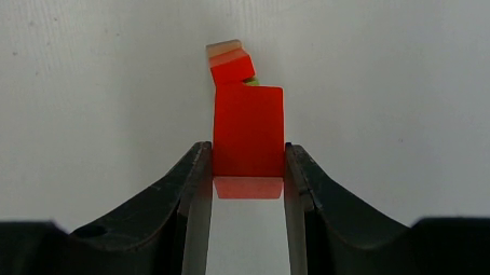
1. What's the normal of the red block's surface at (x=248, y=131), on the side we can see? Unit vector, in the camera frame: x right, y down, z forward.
[0.05, -0.24, -0.97]
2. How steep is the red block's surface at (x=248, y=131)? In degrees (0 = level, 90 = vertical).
32 deg
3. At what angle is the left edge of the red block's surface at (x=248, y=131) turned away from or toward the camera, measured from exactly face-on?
toward by 3 deg
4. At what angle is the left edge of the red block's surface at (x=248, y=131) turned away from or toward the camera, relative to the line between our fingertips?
toward by 4 deg
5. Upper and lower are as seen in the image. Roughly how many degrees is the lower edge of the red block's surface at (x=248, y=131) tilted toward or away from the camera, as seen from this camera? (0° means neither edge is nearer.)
toward by 15 deg
